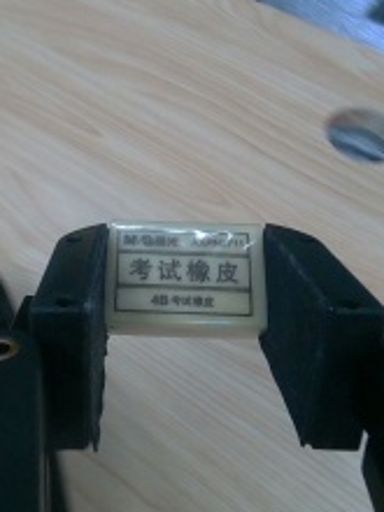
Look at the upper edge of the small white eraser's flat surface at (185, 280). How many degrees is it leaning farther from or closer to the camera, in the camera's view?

15° farther

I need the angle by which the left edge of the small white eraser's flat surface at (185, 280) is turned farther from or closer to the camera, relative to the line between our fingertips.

1° farther

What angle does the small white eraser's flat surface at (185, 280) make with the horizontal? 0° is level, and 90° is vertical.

12°

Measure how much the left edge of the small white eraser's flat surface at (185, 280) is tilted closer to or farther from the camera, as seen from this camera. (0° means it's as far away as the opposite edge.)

5° closer

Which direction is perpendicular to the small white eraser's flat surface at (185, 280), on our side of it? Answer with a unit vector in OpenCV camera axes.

[0.09, -0.31, -0.95]

